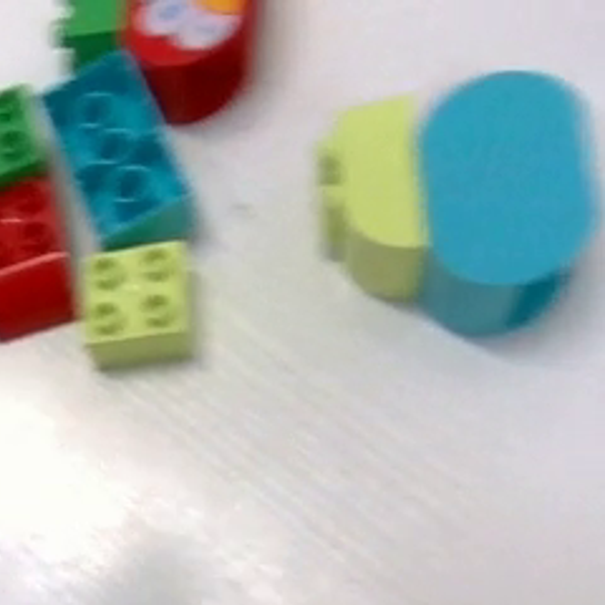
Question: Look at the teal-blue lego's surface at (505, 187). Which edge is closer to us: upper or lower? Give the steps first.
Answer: Normal (right, down, forward): [-0.02, -0.43, -0.90]
Result: Lower

